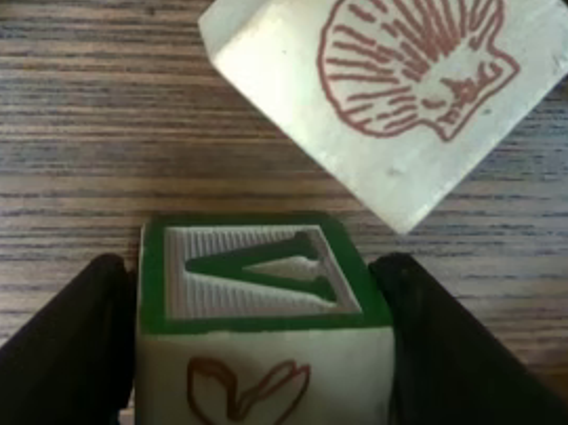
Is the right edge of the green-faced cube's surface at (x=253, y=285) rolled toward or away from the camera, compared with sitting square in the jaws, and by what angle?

Away from the camera by 1 degree.

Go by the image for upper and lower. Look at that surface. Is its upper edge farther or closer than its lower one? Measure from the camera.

Farther.

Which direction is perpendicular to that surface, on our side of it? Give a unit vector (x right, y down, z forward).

x=0.03, y=-0.88, z=-0.46

